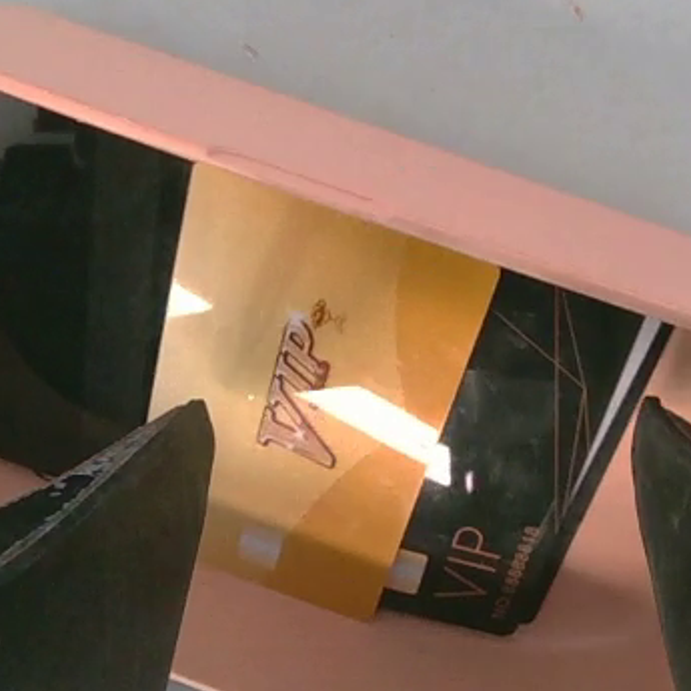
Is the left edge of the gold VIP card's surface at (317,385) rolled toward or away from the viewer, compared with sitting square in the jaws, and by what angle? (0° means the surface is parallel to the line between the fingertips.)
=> Away by 10 degrees
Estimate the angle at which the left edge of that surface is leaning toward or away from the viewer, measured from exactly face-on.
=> Away by 18 degrees
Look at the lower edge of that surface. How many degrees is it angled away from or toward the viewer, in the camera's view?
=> Away by 28 degrees
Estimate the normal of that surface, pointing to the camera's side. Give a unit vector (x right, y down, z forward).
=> (-0.25, 0.42, -0.87)
